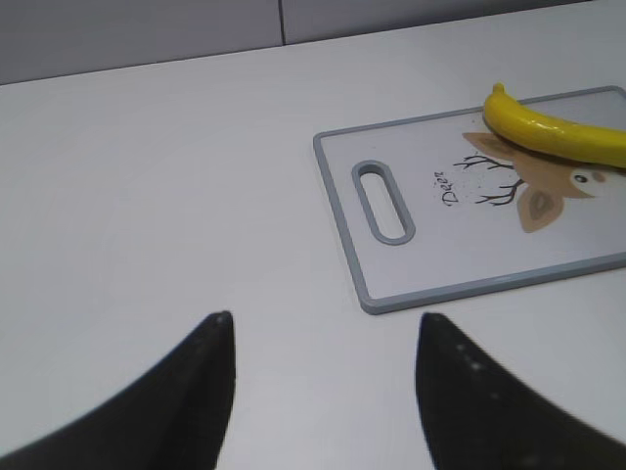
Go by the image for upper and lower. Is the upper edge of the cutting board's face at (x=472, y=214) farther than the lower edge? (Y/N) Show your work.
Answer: Normal (right, down, forward): [-0.04, -0.63, -0.78]
Result: Y
